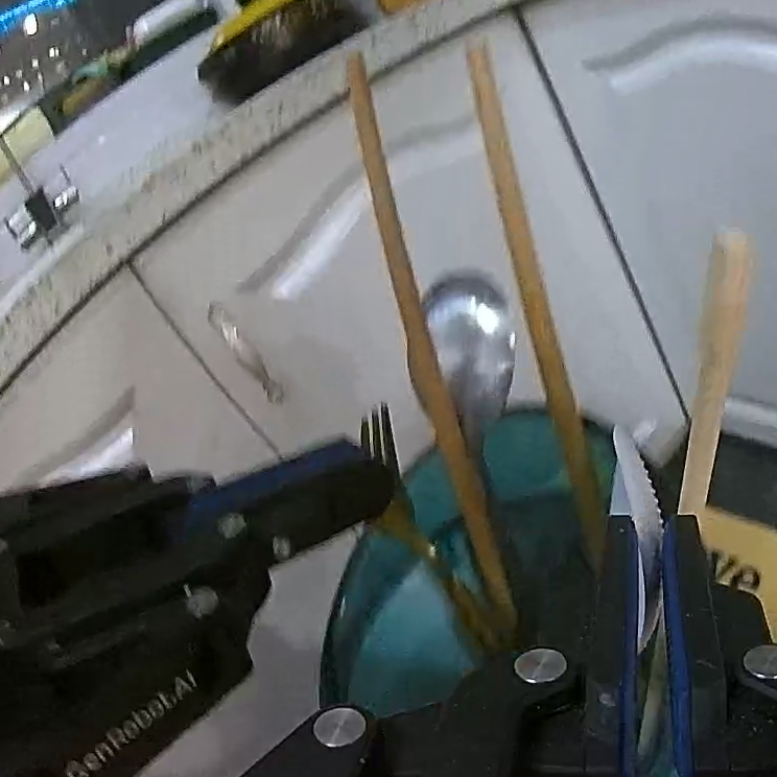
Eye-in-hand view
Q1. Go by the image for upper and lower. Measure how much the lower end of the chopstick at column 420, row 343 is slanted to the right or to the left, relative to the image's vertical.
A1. right by 16 deg

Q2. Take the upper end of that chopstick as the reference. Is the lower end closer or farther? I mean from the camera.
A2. farther

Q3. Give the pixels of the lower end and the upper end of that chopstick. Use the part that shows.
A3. column 516, row 627 and column 352, row 52

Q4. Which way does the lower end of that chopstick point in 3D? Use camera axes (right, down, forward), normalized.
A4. (0.30, 0.92, 0.24)

